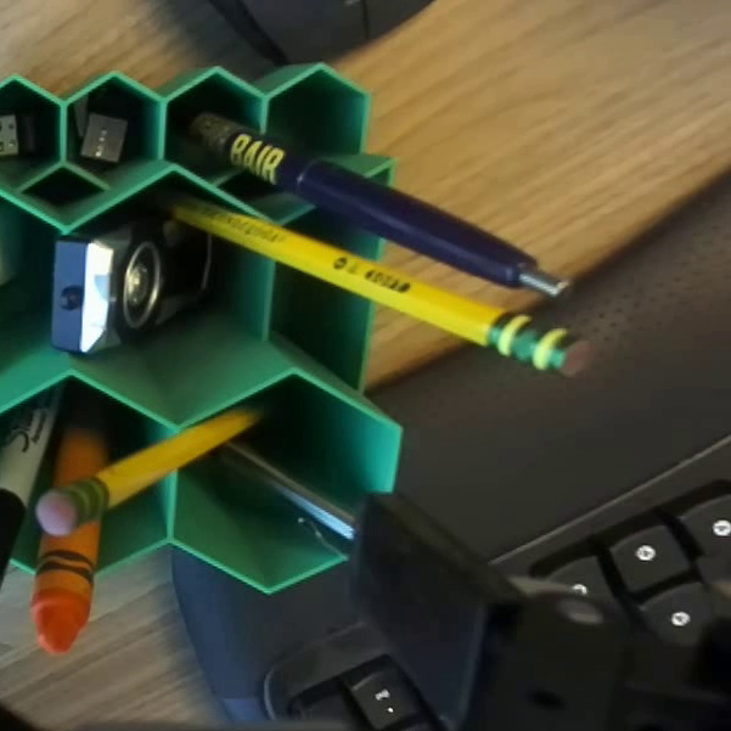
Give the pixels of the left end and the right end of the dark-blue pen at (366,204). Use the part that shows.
(191,125) and (563,291)
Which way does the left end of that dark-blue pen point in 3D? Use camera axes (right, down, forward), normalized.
(-0.67, -0.48, 0.57)
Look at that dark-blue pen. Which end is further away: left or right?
The left end
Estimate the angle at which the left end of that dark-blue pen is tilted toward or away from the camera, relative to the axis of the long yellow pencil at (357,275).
Toward the camera by 1°
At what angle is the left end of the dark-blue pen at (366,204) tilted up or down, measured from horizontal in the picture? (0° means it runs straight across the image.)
Up by 24°
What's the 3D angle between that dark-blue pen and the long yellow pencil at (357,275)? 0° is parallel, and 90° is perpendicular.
5°
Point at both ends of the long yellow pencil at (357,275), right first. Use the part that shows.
(585,364) and (161,197)
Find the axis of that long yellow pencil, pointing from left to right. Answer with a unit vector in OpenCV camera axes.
(0.70, 0.39, -0.60)
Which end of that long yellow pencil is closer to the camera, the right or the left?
The right end
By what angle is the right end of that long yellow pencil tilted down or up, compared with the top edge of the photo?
Down by 21°
